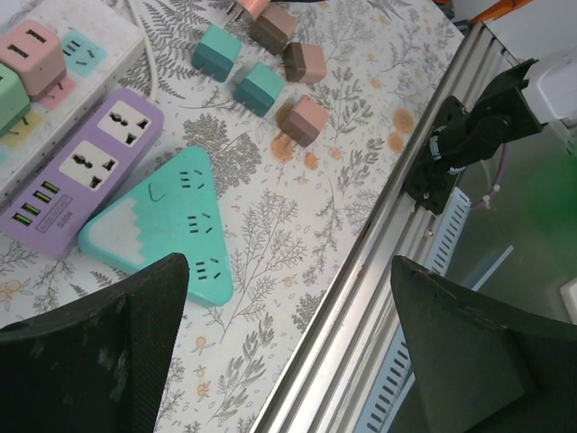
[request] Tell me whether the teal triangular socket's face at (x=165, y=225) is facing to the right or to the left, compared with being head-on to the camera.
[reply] right
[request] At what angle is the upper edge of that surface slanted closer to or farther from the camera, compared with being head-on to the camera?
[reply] 12° farther
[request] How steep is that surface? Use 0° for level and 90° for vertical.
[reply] 11°
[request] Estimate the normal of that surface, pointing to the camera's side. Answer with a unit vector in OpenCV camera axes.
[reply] x=0.58, y=-0.22, z=-0.78
